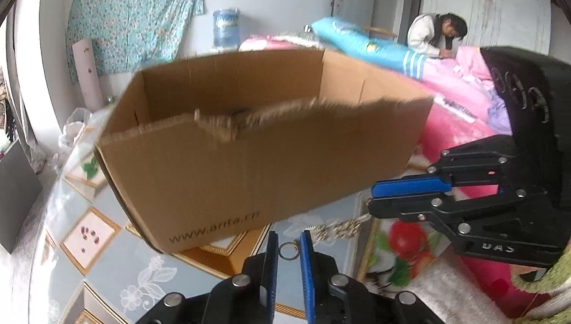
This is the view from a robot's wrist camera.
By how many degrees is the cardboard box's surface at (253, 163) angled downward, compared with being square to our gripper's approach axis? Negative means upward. 32
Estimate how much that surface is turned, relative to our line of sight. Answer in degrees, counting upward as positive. -39
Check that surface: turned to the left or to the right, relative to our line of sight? to the right
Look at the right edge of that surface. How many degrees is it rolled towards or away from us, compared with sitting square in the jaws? away from us by 26°
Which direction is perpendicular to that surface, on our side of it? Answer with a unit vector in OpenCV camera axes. [0.44, 0.59, -0.68]
